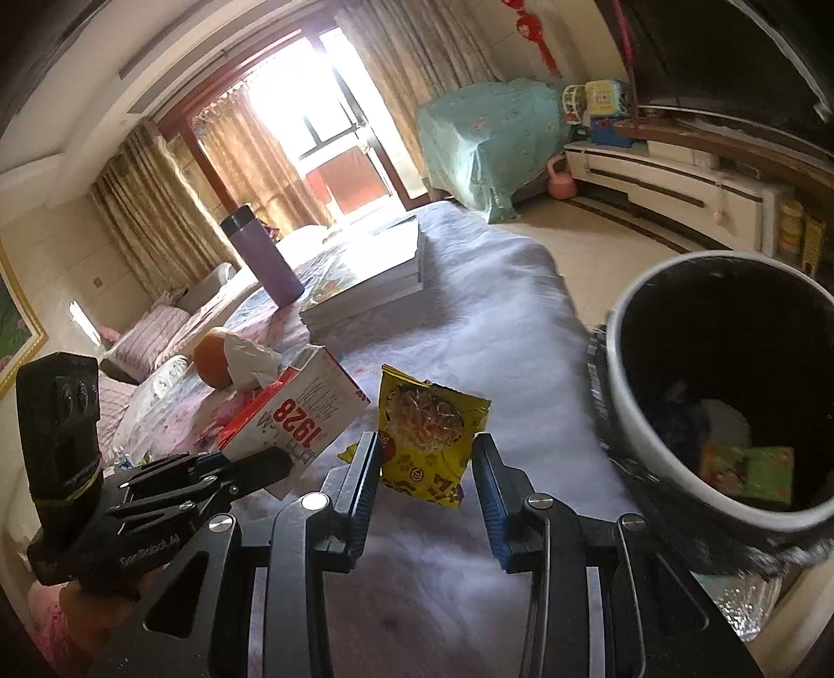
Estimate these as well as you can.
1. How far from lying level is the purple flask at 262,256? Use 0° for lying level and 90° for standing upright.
87°
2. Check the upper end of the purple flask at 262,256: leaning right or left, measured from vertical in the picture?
left
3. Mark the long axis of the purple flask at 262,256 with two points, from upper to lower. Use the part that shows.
233,212 and 294,301
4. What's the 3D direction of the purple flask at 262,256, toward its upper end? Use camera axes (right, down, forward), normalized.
x=-0.45, y=-0.75, z=-0.49
